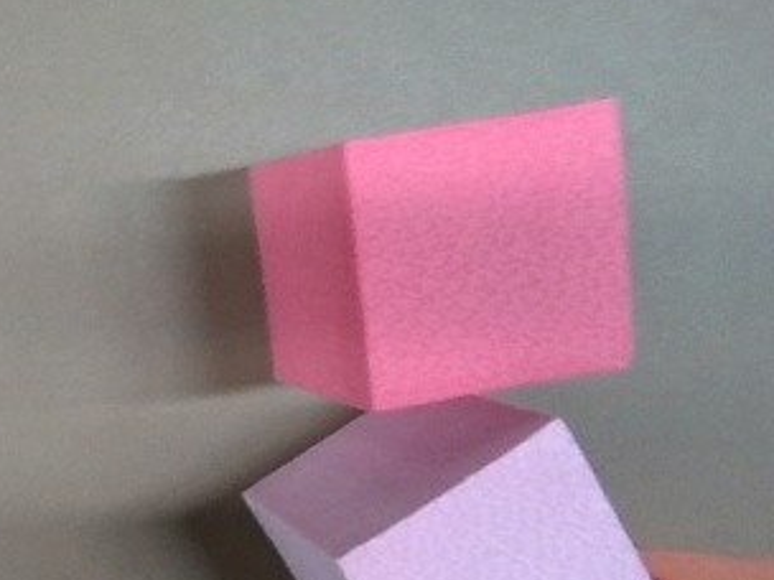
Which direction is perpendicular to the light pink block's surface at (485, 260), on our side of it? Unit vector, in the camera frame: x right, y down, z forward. x=0.44, y=0.05, z=-0.90
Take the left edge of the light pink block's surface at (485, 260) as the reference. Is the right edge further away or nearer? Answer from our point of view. further away
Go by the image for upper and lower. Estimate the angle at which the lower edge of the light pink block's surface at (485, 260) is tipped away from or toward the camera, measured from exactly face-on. 2° away from the camera
